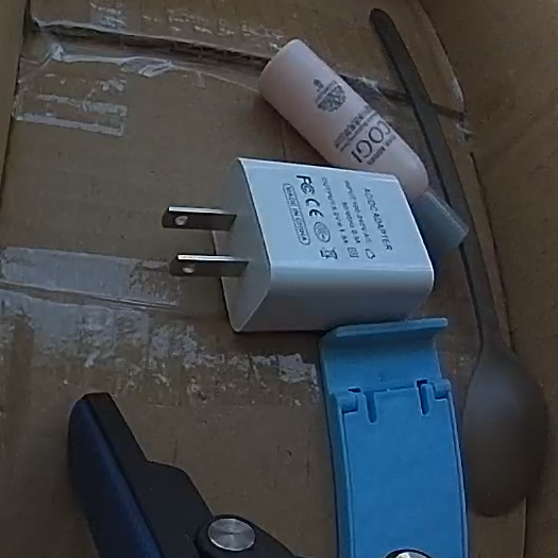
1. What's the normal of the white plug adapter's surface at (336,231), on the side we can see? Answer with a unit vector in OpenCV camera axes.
x=0.42, y=-0.48, z=-0.76
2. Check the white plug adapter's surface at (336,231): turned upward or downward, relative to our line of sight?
Up.
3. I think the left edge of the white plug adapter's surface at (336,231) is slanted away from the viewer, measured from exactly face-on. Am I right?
No.
